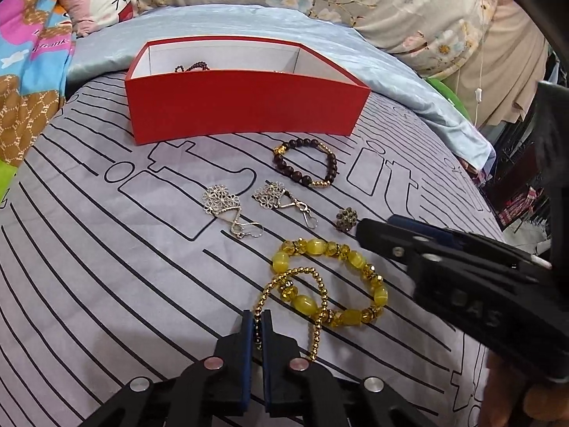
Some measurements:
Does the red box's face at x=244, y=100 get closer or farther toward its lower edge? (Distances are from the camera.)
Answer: Farther.
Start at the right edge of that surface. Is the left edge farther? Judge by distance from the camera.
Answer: No.
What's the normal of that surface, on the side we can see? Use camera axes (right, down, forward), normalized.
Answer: x=0.31, y=0.80, z=-0.51
